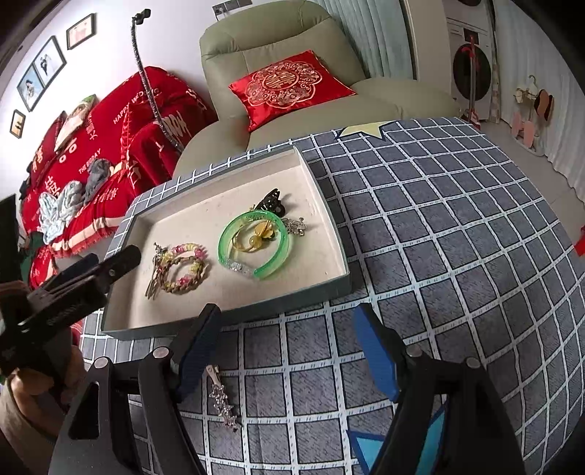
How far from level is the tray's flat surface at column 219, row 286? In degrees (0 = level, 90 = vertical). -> 0°
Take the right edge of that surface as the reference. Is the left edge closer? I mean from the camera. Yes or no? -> no
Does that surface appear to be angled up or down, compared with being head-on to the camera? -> up
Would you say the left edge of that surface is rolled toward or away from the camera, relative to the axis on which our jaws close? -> away
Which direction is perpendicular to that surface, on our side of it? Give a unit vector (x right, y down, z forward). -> (-0.25, -0.61, -0.76)
